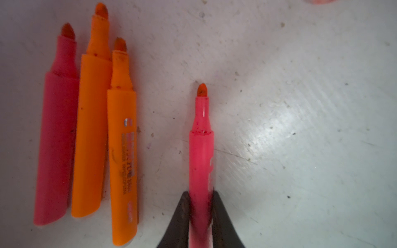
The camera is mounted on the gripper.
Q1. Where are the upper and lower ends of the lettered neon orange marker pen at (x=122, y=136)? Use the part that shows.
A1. (x=121, y=38) and (x=124, y=244)

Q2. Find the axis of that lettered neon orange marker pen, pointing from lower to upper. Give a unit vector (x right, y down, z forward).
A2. [0.06, -0.98, -0.16]

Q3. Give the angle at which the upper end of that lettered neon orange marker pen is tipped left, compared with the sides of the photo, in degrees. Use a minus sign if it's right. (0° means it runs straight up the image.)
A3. 1

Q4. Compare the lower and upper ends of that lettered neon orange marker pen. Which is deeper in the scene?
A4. The lower end.

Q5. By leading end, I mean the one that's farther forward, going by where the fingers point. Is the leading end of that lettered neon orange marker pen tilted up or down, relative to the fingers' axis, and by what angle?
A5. Up by 72 deg.

